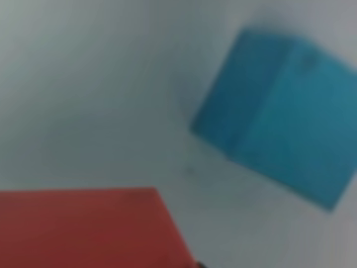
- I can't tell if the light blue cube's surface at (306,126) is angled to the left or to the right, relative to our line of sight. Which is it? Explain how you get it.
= Normal (right, down, forward): [0.33, 0.23, -0.92]
Result: To the right
